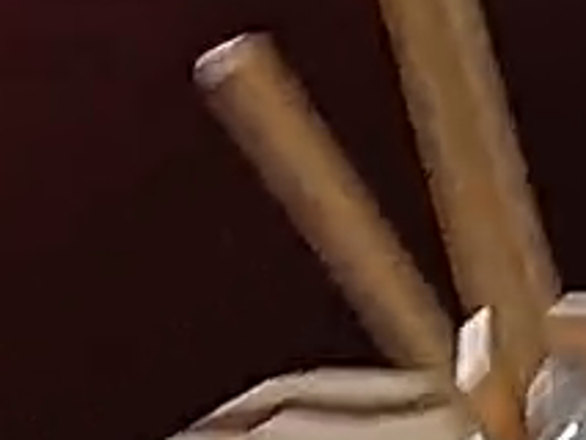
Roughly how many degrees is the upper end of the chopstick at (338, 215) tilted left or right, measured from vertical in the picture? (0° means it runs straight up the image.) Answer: 34 degrees left
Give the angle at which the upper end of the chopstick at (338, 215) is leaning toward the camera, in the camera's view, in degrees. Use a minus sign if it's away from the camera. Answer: 29
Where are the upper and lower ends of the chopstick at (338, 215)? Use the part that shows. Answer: (226, 42) and (453, 386)
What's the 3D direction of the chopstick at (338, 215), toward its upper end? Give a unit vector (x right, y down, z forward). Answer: x=-0.50, y=-0.73, z=-0.46
